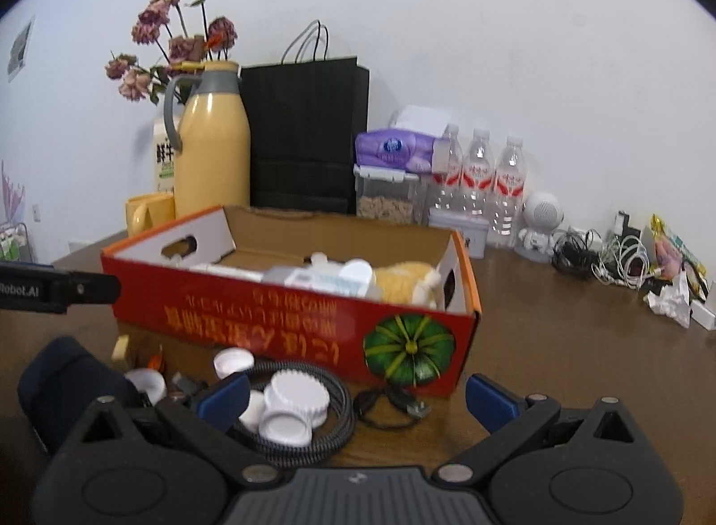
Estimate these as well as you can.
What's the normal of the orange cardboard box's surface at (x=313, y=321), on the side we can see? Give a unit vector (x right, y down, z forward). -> [-0.21, 0.36, -0.91]
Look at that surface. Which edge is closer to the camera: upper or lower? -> Upper
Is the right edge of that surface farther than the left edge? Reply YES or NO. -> NO
